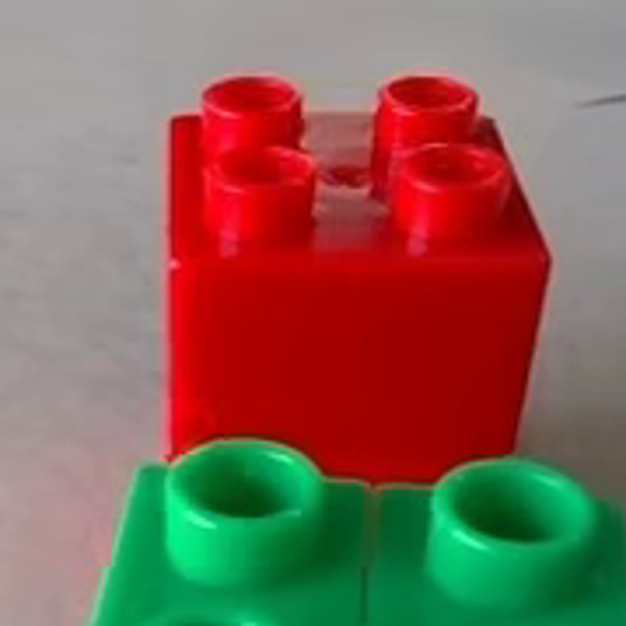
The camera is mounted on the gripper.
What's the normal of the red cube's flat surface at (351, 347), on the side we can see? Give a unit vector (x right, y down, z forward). [0.01, 0.38, -0.93]
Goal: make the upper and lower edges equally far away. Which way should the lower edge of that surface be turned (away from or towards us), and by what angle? turn it 24° towards us
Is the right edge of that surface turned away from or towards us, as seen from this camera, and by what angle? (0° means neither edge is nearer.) 2° away from us
